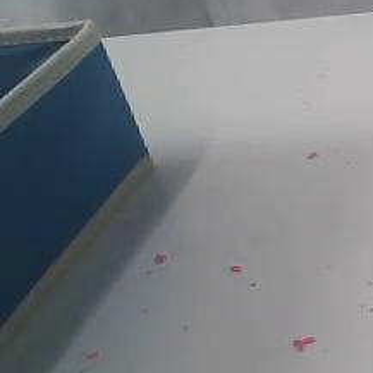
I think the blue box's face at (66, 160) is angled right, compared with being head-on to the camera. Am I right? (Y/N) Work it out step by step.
Normal (right, down, forward): [0.90, 0.00, -0.44]
Result: Y
